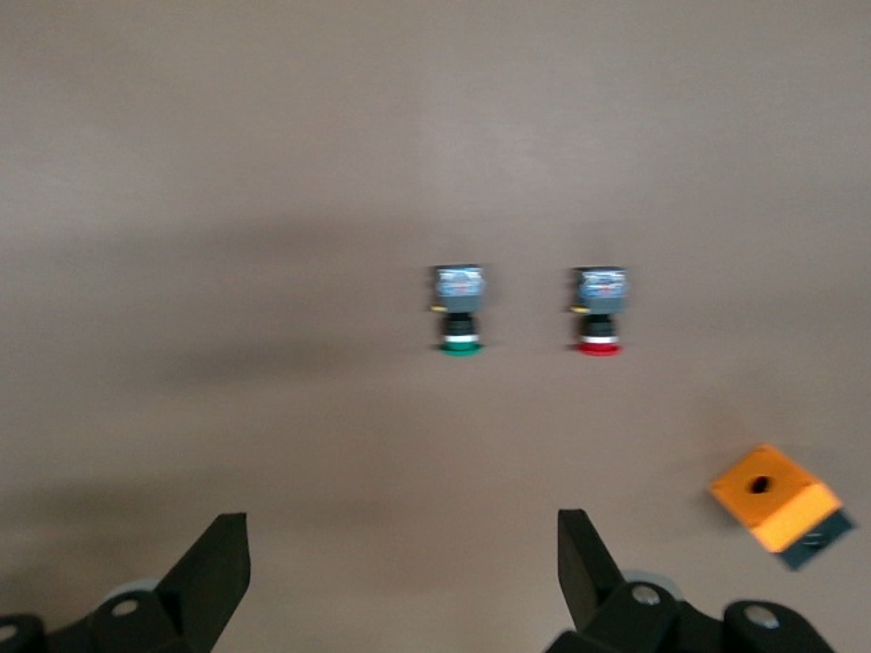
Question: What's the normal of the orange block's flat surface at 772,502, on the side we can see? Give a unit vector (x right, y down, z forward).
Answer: (-0.70, -0.69, -0.20)

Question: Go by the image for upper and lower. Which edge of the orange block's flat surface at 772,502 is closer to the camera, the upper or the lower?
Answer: lower

